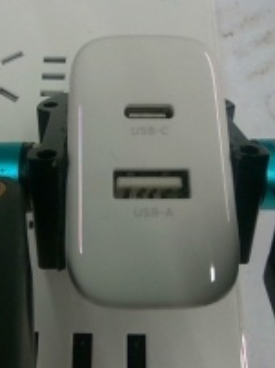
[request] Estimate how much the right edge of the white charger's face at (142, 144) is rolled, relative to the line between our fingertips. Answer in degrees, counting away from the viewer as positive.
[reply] -2
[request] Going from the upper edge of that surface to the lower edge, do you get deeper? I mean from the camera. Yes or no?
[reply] no
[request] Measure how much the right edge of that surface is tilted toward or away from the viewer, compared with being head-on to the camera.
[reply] 5° away
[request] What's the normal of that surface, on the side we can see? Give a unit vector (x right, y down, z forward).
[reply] [0.07, -0.25, -0.97]
